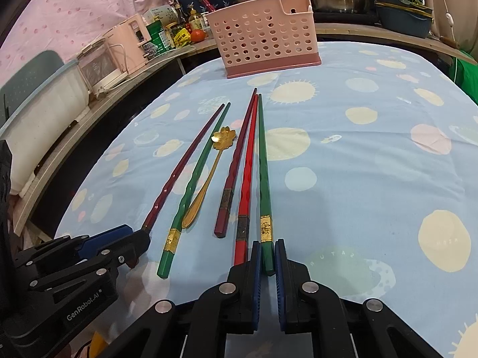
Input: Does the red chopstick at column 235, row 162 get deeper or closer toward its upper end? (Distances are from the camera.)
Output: deeper
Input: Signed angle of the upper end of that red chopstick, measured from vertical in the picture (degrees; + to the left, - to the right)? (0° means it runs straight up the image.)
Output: -14
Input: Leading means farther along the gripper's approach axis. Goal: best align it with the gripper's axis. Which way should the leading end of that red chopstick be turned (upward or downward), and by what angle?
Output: turn it 37° down
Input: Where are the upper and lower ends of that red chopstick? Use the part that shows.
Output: column 255, row 88 and column 218, row 237
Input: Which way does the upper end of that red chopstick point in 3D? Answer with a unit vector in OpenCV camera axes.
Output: [0.15, -0.73, 0.66]
